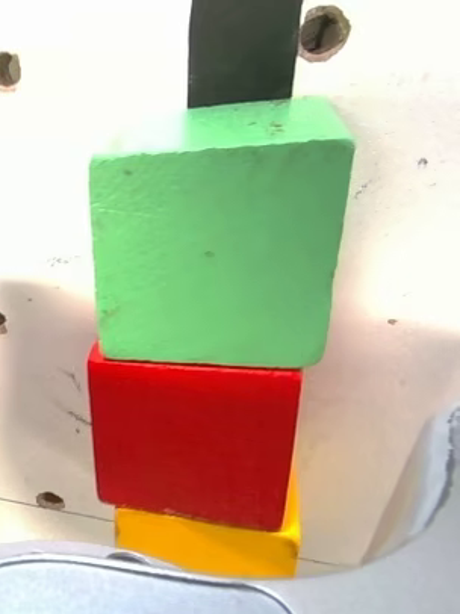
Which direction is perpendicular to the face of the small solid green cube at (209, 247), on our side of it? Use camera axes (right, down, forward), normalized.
(0.03, 0.41, -0.91)

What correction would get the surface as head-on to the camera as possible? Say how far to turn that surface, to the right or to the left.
0°

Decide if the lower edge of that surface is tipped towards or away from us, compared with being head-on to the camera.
away from us

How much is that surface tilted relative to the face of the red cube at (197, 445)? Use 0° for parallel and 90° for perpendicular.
3°

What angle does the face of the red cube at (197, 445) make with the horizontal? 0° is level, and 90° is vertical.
1°

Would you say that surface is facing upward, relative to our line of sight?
no

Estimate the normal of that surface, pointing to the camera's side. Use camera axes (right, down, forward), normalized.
(-0.01, 0.43, -0.90)

